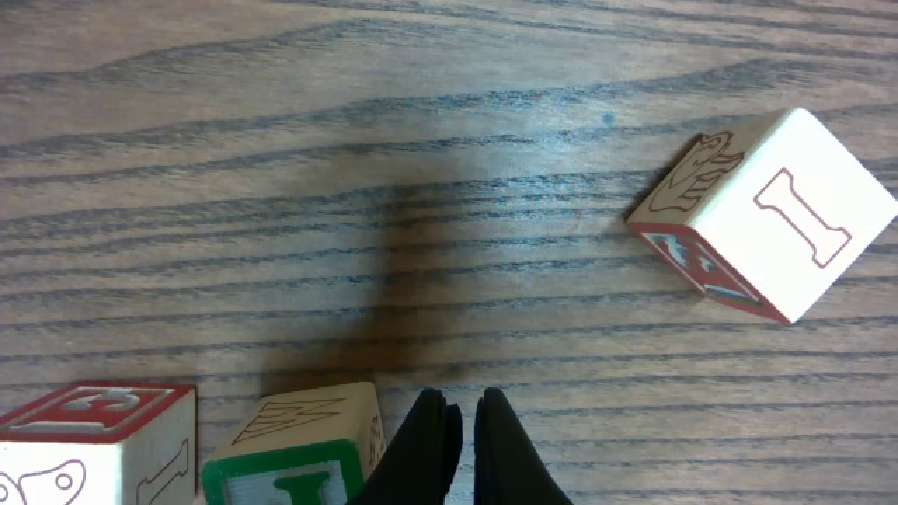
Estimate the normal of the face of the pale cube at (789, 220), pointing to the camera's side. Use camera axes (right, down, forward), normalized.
(0.02, 0.09, -1.00)
